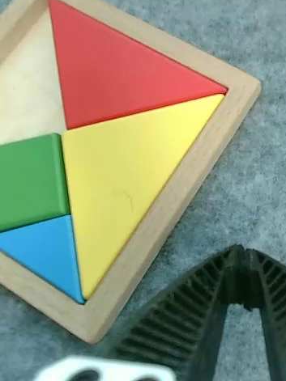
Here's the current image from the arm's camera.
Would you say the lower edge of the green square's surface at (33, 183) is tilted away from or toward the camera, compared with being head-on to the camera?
toward
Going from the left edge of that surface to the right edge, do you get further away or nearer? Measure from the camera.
nearer
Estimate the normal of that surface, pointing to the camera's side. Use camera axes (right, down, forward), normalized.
x=-0.34, y=-0.25, z=-0.91
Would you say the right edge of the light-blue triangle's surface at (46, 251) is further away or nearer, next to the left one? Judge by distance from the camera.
nearer
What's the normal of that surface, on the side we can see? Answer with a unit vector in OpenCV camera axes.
x=-0.34, y=-0.23, z=-0.91
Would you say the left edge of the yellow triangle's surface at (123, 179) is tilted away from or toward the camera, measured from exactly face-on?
away
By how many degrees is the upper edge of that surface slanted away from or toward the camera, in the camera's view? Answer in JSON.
{"direction": "away", "degrees": 17}
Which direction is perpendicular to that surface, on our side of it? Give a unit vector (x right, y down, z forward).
x=-0.33, y=-0.25, z=-0.91
